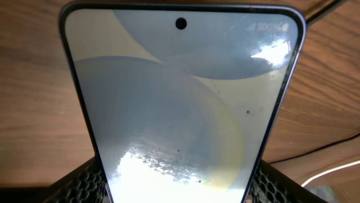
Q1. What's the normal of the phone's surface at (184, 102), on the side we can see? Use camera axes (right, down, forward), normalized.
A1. (-0.01, 0.49, -0.87)

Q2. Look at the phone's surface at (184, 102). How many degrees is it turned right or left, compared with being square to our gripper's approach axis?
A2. 0°

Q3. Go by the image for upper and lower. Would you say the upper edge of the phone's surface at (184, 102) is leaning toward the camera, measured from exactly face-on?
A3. yes

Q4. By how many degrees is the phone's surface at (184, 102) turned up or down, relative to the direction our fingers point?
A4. 4° down

